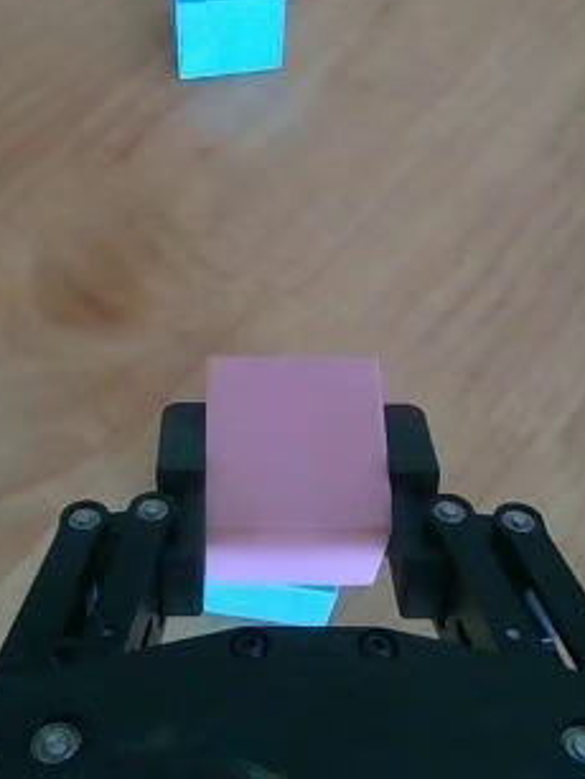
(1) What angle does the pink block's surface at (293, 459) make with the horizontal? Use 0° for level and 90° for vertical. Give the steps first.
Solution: Normal (right, down, forward): x=0.08, y=-0.49, z=-0.87
Up: x=0.06, y=-0.41, z=-0.91
Result: 6°
